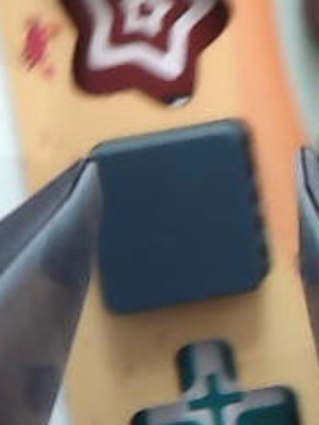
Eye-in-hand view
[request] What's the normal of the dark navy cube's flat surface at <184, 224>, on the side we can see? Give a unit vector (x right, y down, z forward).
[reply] (-0.05, 0.29, -0.96)
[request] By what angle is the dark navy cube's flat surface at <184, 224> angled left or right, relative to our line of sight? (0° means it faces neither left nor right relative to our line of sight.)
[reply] Left by 1°.
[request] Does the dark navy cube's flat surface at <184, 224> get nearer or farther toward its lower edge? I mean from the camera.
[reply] Farther.
